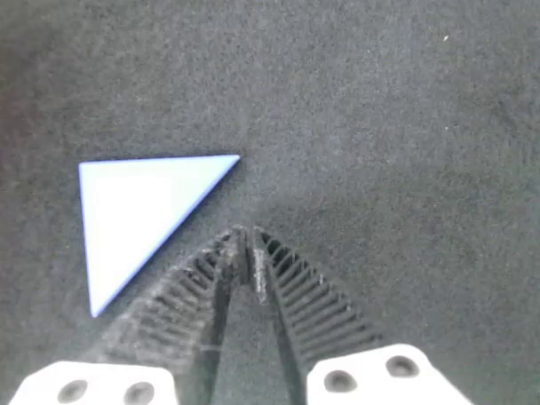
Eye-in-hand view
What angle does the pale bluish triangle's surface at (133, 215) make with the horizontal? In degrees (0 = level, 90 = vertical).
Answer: 3 degrees
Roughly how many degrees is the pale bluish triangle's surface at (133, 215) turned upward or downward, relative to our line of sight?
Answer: 4 degrees down
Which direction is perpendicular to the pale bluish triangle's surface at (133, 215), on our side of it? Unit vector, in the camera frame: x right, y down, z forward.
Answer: (0.04, 0.04, -1.00)
